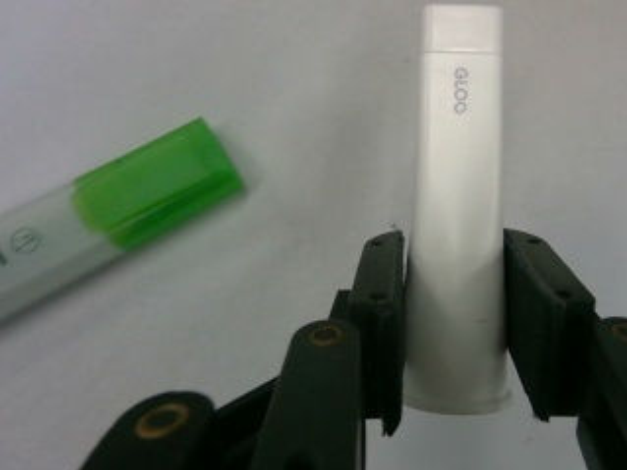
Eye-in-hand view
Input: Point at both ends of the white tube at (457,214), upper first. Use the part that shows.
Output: (455,5) and (458,414)
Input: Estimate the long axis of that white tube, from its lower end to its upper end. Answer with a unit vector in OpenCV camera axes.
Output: x=0.02, y=-1.00, z=0.07
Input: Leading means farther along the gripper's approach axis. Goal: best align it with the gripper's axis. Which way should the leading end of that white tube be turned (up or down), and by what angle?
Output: turn it down by 69 degrees
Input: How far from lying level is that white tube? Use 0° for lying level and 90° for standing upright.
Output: 3 degrees
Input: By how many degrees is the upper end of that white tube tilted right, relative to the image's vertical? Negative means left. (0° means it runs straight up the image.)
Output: 0
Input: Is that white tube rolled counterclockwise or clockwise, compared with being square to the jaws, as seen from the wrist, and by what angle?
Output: 0 degrees
